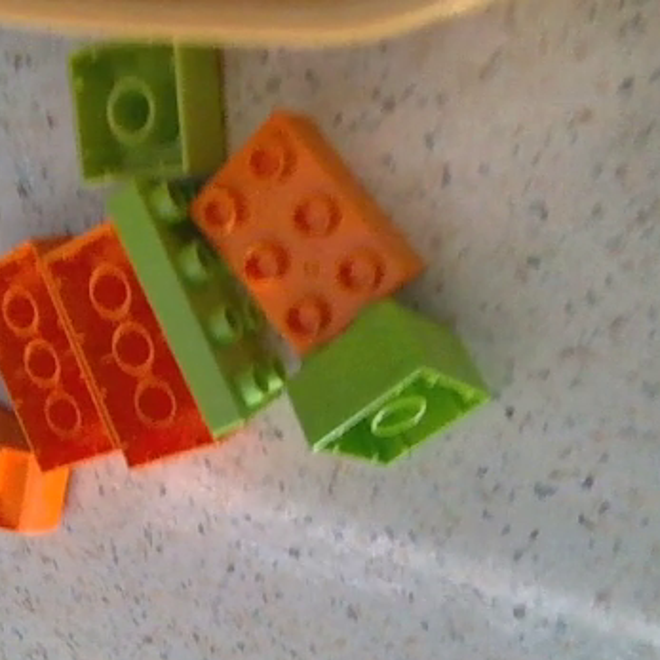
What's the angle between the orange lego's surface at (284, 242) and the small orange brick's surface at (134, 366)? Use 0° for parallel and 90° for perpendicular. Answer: 3°
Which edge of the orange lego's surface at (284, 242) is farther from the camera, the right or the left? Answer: left
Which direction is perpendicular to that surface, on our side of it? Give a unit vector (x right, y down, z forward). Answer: x=-0.25, y=0.12, z=-0.96
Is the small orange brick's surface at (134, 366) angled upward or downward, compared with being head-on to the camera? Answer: down
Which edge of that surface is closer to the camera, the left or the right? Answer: right
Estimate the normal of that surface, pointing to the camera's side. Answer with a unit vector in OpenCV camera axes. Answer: x=-0.31, y=0.13, z=-0.94
